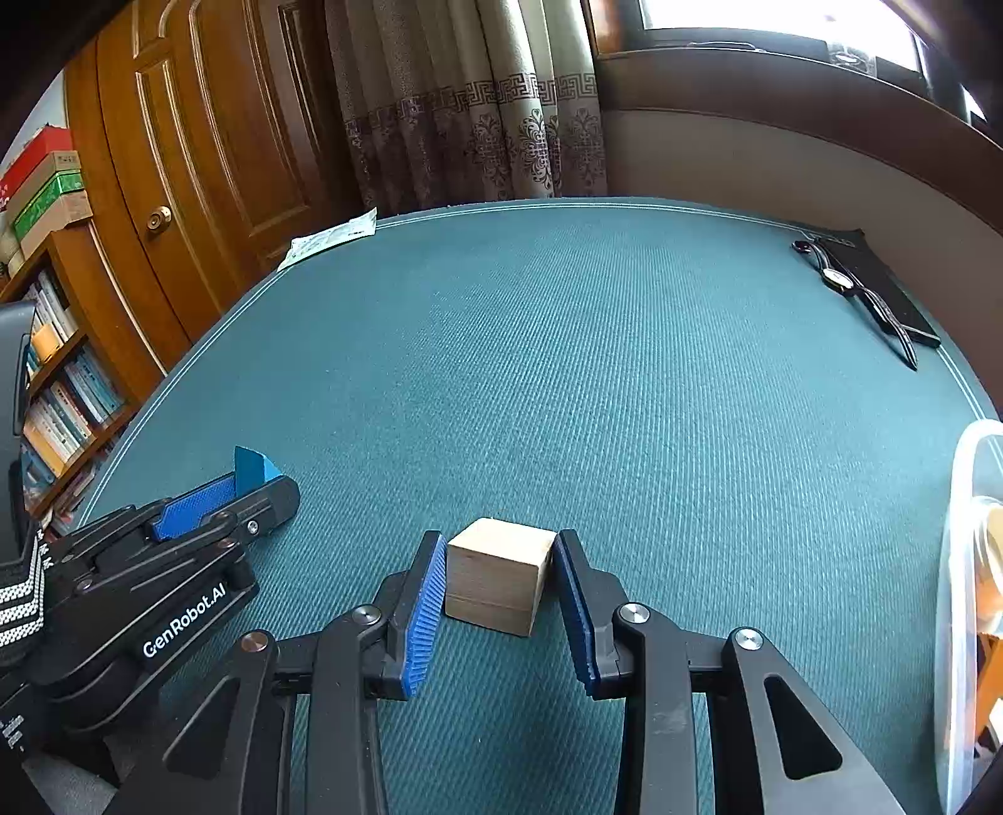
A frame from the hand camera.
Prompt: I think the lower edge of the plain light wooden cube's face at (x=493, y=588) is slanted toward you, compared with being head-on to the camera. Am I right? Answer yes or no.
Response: No

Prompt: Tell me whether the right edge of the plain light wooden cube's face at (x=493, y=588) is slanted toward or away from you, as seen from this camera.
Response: Toward

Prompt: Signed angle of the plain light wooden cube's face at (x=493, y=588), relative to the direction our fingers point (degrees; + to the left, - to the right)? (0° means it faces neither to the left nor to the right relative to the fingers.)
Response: 18

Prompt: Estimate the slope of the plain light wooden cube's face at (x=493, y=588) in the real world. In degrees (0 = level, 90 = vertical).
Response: 52 deg

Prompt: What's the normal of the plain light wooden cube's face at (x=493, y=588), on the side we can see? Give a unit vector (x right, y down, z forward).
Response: x=-0.31, y=0.13, z=-0.94

